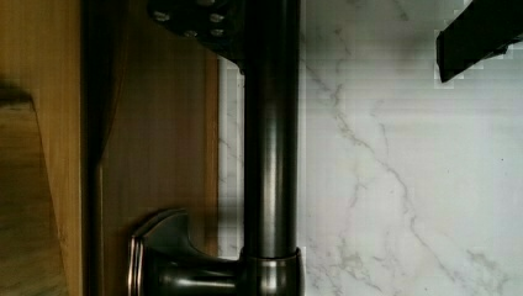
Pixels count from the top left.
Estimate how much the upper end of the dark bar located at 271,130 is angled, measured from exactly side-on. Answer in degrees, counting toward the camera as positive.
3
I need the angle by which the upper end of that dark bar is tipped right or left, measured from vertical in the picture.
1° right
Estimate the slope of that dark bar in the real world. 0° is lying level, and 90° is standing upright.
2°
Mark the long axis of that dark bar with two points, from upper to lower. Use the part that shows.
273,0 and 269,257
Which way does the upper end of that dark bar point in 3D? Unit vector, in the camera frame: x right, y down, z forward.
x=0.01, y=-1.00, z=-0.09
